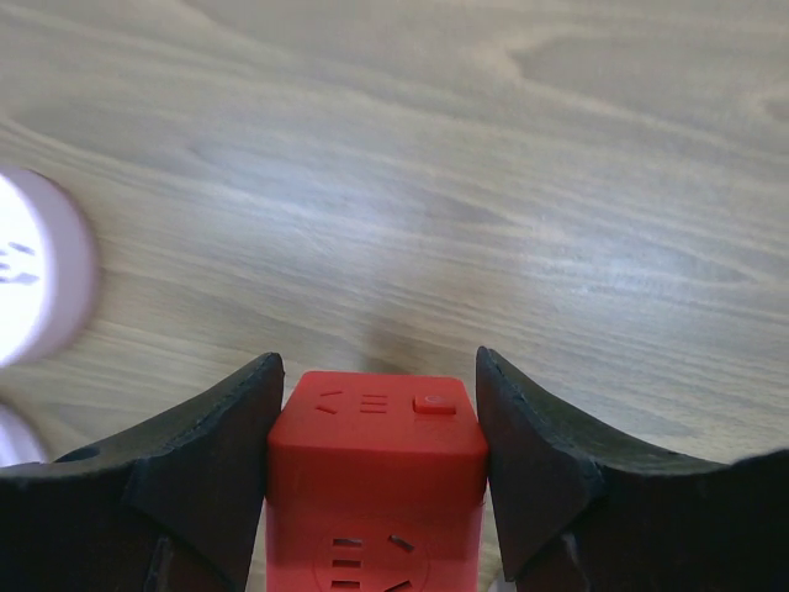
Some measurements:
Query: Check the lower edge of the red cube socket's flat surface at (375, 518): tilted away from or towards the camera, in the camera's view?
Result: away from the camera
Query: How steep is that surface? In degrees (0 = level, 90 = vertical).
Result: 5 deg
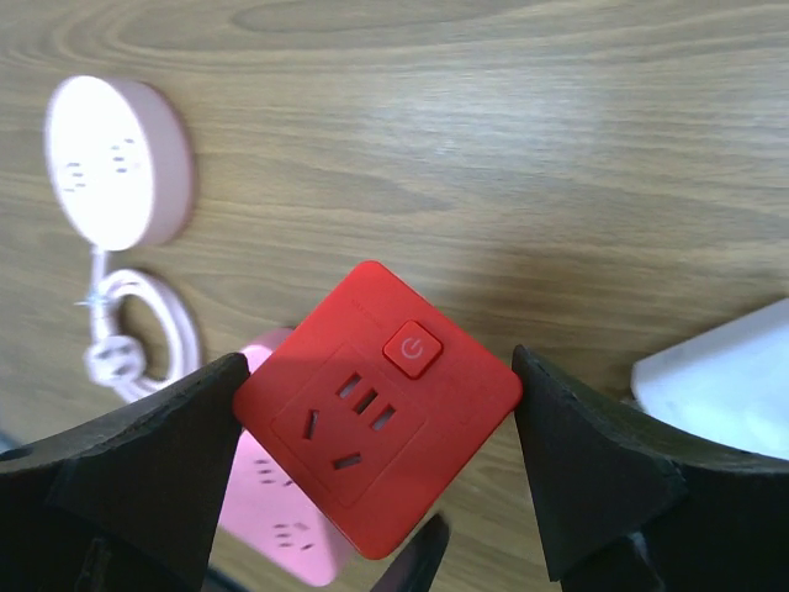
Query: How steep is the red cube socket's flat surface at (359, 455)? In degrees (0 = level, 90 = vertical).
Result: 40 deg
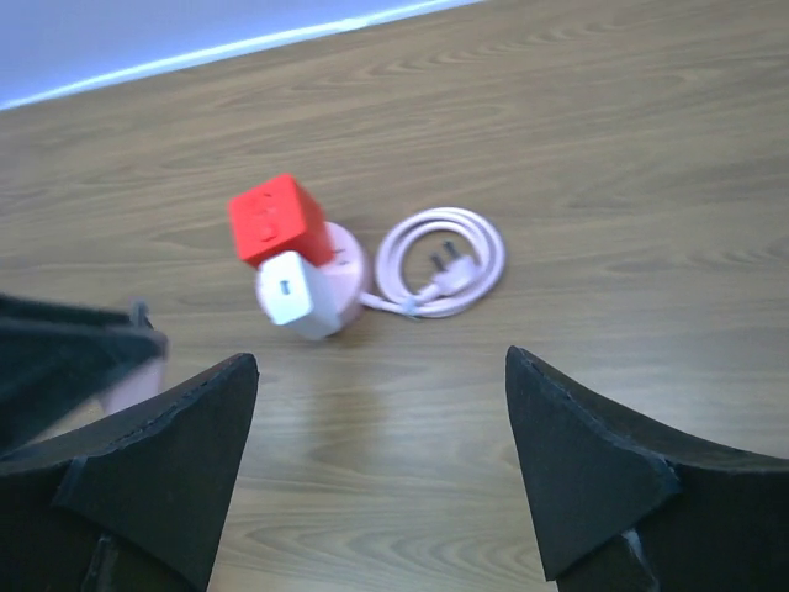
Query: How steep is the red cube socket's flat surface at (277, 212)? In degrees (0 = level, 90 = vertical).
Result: 2 deg
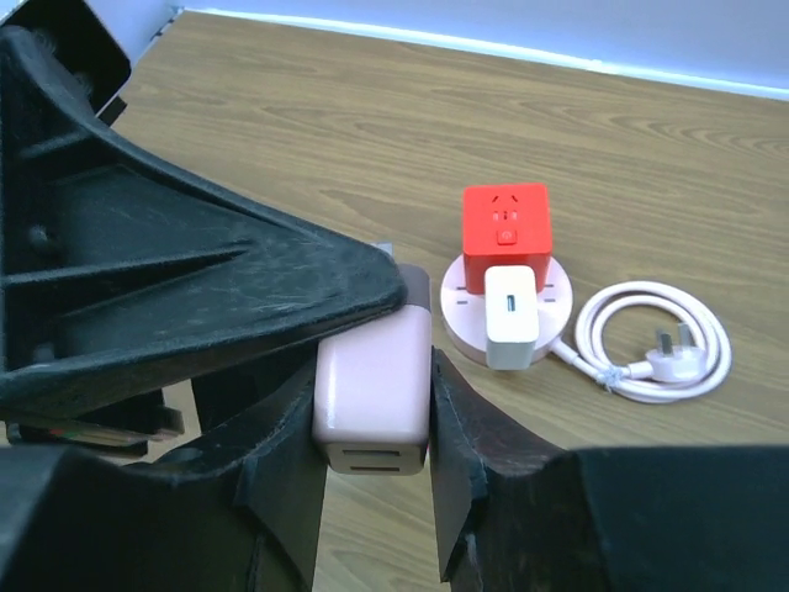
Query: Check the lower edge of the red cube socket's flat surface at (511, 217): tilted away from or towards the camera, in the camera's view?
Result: towards the camera
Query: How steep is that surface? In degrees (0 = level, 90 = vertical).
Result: 1 deg
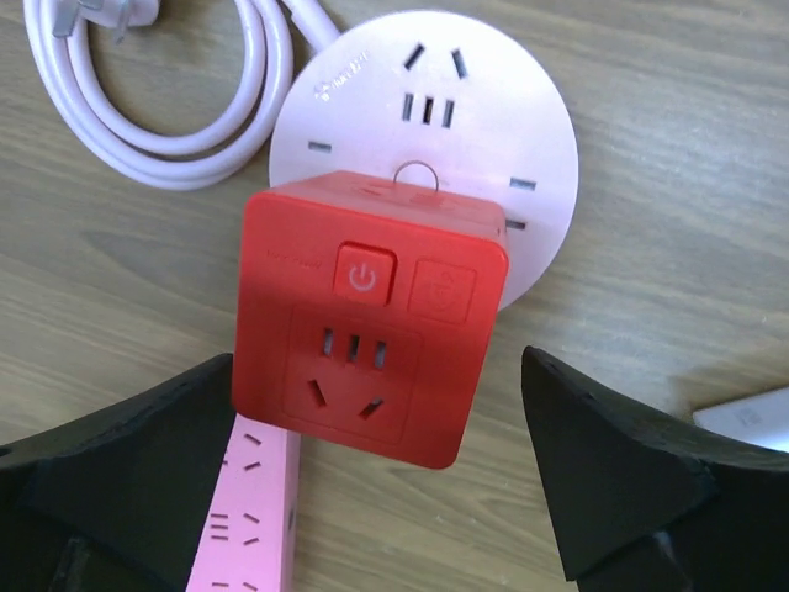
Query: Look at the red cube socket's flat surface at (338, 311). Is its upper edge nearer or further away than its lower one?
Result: nearer
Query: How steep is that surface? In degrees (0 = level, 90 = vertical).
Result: 2 deg
